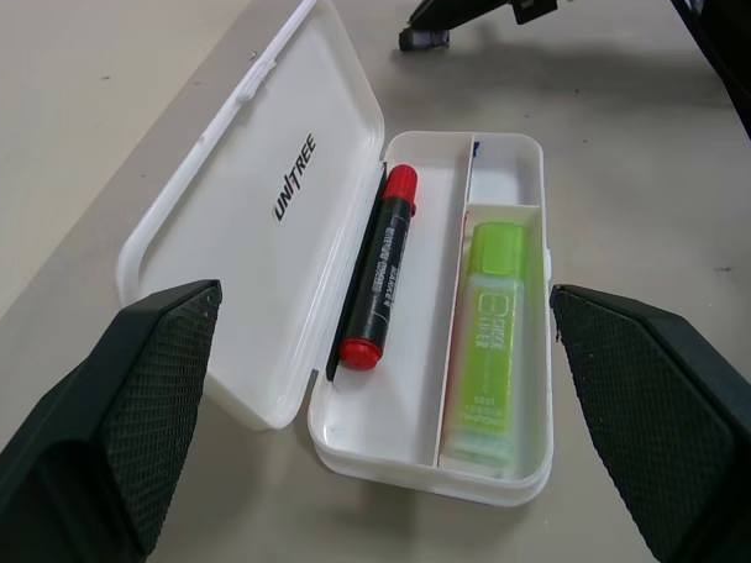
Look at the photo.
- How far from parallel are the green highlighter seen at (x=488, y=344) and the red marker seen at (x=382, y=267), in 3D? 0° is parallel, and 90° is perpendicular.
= 4°
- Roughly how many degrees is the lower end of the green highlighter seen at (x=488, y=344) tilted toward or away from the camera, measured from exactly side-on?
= 32° toward
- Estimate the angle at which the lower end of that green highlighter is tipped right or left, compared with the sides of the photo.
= 6° left
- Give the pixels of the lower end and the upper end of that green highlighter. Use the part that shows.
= (x=474, y=472) and (x=500, y=223)
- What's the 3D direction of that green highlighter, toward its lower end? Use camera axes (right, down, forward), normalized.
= (-0.23, 0.79, -0.57)
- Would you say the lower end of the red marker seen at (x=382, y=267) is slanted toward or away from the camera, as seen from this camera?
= toward
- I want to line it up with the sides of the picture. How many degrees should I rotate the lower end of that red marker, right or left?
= turn it 14° right
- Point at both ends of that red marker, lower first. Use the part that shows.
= (x=357, y=369) and (x=407, y=165)
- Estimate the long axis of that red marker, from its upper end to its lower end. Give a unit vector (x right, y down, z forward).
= (-0.19, 0.75, -0.63)
